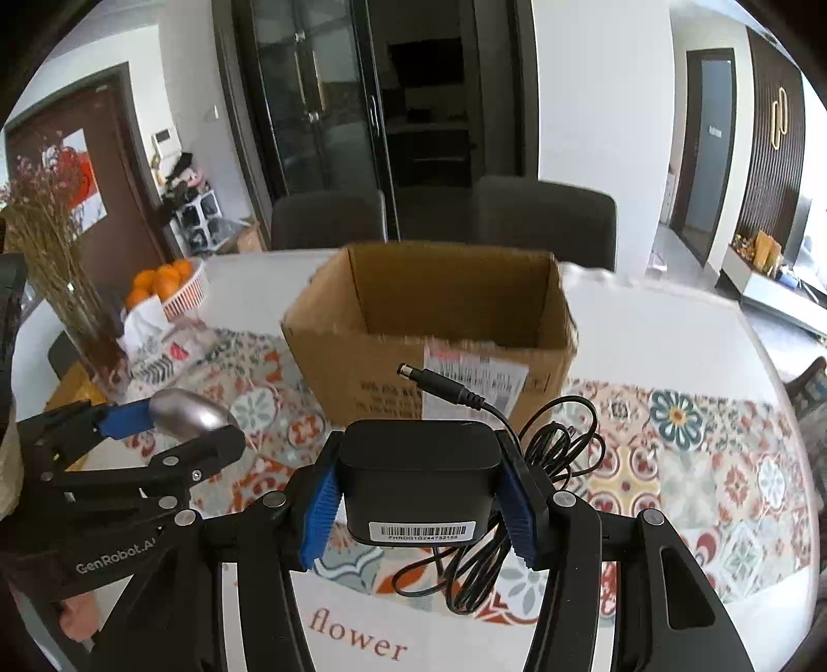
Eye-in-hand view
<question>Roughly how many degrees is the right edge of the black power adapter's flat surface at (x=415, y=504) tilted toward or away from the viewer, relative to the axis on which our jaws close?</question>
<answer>1° away</answer>
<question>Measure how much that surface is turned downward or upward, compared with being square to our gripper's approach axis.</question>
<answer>6° down</answer>
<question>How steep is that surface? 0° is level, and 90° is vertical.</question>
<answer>65°</answer>
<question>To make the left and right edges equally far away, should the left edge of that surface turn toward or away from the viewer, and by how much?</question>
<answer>turn it 1° away from the viewer</answer>
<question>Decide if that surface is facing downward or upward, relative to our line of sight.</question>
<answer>down</answer>
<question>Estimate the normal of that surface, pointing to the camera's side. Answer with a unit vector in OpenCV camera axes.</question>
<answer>[0.00, 0.29, -0.96]</answer>
